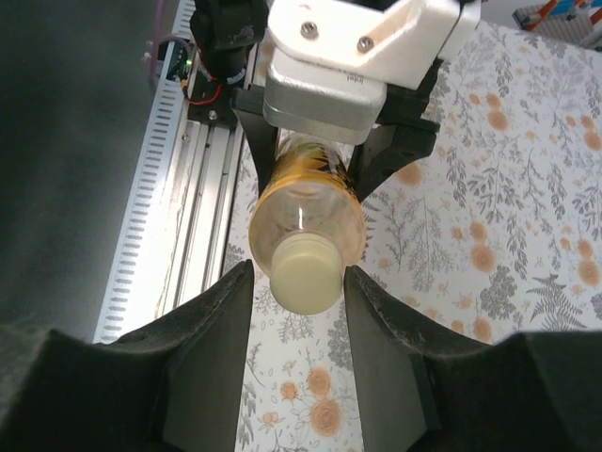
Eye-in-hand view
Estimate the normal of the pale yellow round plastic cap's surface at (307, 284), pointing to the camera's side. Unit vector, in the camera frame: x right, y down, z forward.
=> (-0.04, 0.35, -0.93)
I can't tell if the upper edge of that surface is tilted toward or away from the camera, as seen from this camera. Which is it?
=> Toward.
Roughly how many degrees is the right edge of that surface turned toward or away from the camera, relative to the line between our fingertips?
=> Toward by 2 degrees.
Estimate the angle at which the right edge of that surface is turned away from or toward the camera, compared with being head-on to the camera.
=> Toward by 2 degrees.
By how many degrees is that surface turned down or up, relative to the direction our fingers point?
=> Up by 29 degrees.
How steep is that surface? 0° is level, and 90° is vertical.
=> 40 degrees.
